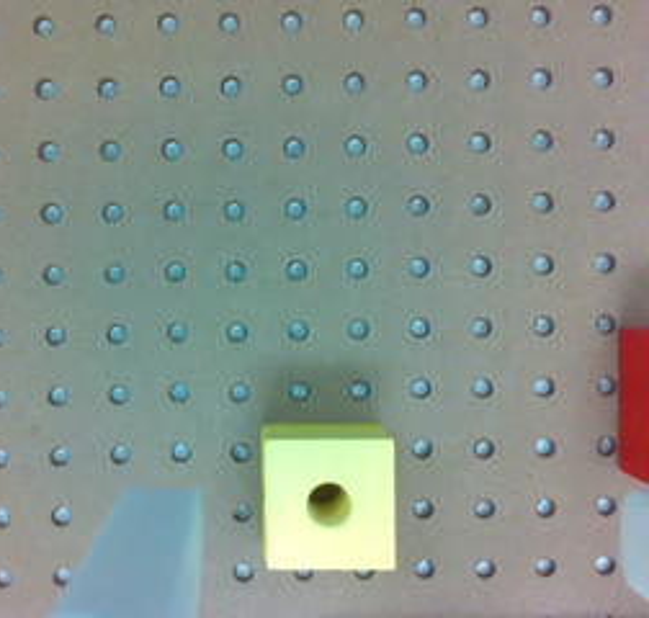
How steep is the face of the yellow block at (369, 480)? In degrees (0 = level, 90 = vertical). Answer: 0°
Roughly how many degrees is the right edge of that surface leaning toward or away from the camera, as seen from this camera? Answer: 9° away
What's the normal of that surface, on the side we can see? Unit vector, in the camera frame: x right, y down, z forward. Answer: [0.10, 0.04, -0.99]
